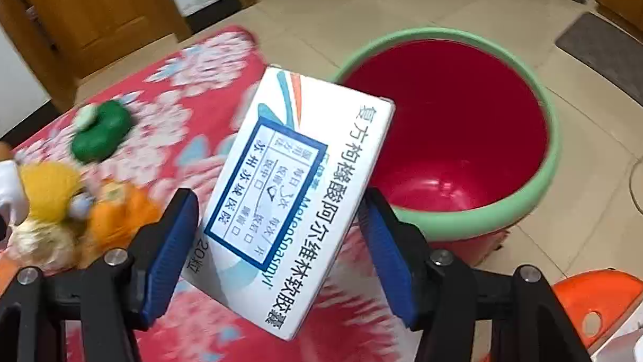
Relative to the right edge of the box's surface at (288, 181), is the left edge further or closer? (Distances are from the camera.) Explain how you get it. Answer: Normal (right, down, forward): [-0.18, -0.02, -0.98]
Result: Further.
